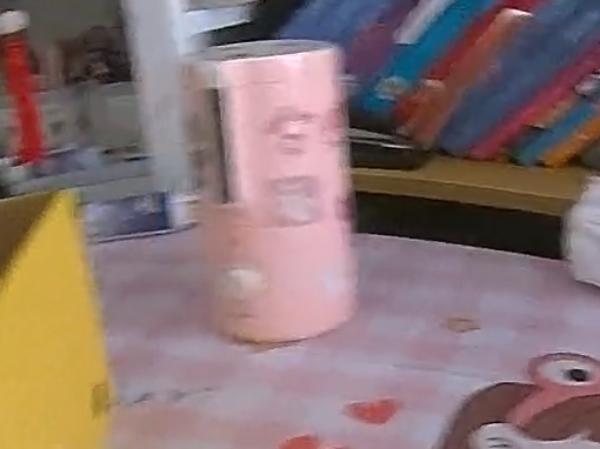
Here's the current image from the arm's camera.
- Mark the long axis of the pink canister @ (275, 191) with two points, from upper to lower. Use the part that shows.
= (262, 42) and (287, 342)
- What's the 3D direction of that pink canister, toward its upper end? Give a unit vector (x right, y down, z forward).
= (-0.06, -0.95, -0.32)
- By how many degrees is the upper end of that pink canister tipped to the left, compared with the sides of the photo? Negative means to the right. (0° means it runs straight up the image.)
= 5
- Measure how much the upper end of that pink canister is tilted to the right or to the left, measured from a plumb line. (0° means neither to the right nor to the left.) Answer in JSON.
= {"direction": "none", "degrees": 0}
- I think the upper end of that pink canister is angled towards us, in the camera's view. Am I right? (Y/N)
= Y
